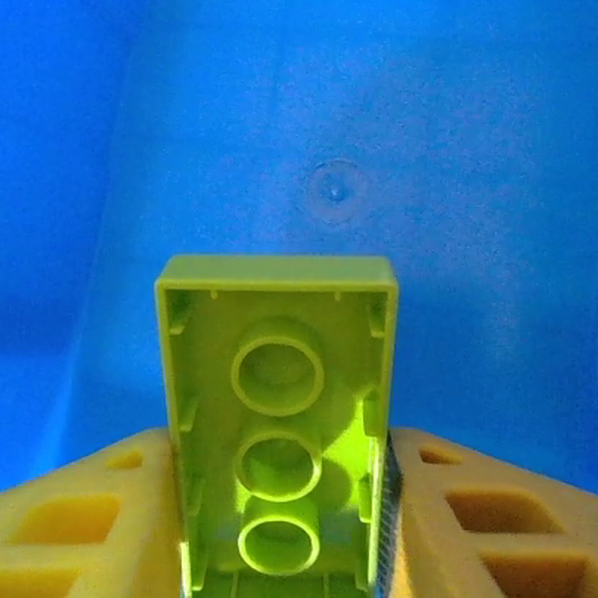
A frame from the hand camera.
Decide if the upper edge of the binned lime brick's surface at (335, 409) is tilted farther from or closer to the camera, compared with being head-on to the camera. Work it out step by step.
Normal (right, down, forward): [-0.02, 0.38, -0.93]
Result: Closer to the camera.

